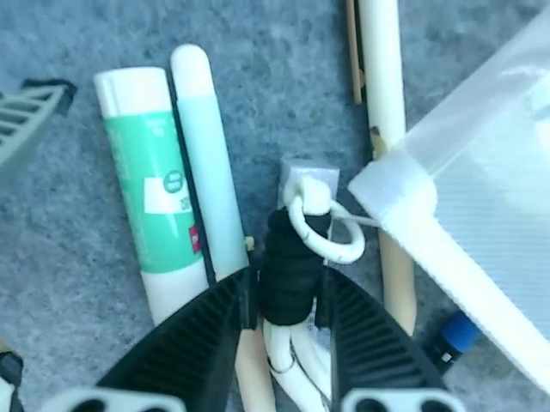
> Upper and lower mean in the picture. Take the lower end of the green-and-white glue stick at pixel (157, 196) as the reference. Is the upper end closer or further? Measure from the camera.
Closer.
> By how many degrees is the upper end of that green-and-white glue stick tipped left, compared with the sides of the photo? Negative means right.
13
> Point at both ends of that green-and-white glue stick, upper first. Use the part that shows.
(126, 68) and (185, 315)
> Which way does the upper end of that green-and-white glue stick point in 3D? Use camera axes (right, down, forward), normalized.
x=-0.15, y=-0.95, z=-0.26
